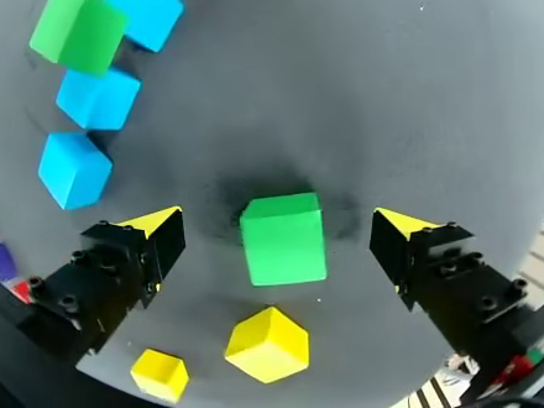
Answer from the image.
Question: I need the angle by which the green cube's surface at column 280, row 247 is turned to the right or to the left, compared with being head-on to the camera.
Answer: Left by 2 degrees

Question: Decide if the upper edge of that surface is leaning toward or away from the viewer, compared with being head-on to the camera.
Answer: Toward

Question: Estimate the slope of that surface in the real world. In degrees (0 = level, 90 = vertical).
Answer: 1 degree

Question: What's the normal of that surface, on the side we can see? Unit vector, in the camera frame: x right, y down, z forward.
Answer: x=-0.07, y=0.28, z=-0.96

